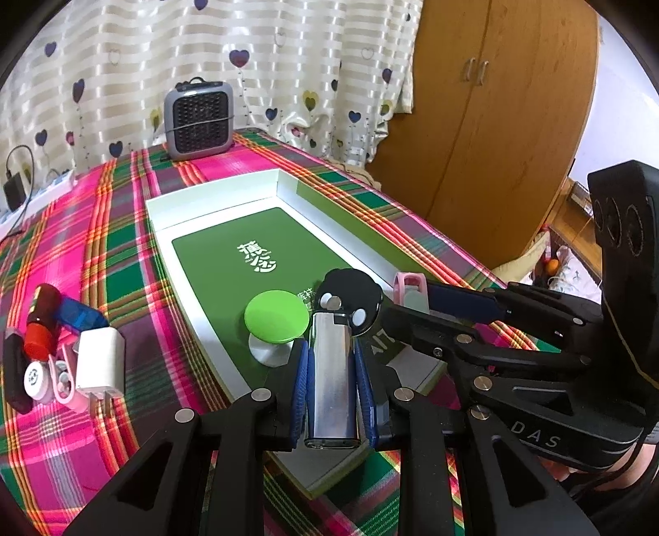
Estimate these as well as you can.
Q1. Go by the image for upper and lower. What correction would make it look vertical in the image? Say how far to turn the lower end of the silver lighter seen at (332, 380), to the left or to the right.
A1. 0°

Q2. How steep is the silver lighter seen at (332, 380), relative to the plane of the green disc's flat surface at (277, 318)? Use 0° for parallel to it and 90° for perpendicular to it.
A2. 5°

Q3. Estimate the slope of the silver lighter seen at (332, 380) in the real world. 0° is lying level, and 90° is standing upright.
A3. 3°

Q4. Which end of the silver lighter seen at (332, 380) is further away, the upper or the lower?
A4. the upper end

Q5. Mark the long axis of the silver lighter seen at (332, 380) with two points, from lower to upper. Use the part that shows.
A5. (332, 449) and (332, 311)

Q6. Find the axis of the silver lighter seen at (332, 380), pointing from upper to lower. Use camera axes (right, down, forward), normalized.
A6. [-0.01, 0.63, -0.77]

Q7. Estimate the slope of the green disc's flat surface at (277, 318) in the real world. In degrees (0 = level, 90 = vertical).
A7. 3°

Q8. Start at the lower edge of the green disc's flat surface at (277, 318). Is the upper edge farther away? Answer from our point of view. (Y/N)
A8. Y

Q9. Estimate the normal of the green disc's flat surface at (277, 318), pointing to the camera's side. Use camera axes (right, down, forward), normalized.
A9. [0.19, -0.70, -0.69]

